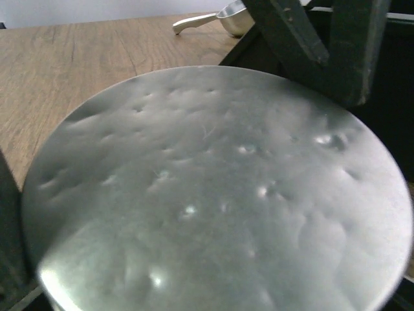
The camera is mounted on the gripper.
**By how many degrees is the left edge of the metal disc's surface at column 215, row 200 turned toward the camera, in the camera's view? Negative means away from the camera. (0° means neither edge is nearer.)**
2

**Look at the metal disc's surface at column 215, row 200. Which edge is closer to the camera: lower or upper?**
lower

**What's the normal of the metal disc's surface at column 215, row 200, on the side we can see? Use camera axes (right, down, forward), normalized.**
(0.00, -0.71, -0.70)

